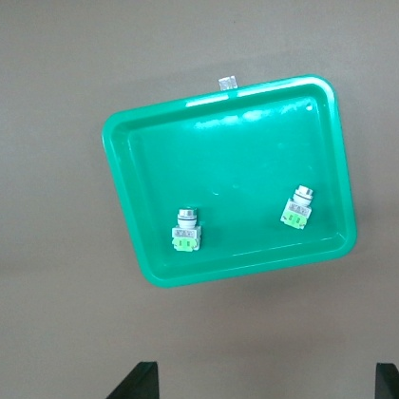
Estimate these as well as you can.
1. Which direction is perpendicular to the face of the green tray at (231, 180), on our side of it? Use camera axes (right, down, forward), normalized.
(-0.23, 0.16, -0.96)
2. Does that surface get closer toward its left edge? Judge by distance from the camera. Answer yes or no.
No
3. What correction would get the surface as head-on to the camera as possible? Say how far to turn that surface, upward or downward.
Turn it up by 6 degrees
